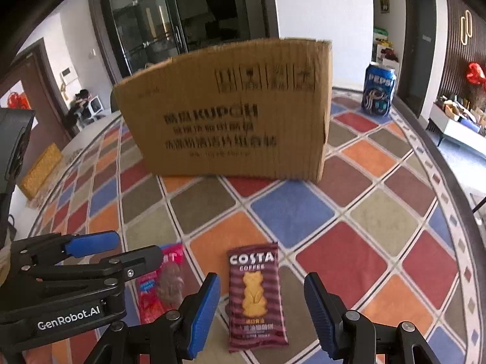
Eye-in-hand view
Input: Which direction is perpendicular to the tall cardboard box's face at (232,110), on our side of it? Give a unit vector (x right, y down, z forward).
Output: [-0.25, 0.70, -0.67]
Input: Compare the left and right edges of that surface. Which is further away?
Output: left
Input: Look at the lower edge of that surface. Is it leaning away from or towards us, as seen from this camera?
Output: away
